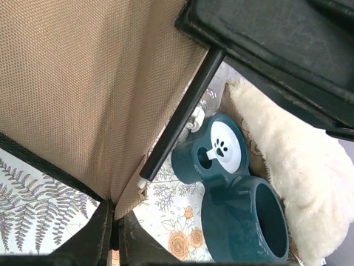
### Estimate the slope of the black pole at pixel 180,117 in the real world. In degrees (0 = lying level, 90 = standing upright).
42°

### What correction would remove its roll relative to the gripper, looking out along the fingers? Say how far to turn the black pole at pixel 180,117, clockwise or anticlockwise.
turn it 31° anticlockwise

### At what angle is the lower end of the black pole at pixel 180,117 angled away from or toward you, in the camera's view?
0°

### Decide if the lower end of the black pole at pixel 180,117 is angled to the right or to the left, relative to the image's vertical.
left

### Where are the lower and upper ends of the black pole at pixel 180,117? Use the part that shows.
144,179 and 220,48

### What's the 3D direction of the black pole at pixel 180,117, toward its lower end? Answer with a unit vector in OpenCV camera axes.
[-0.49, 0.87, 0.05]

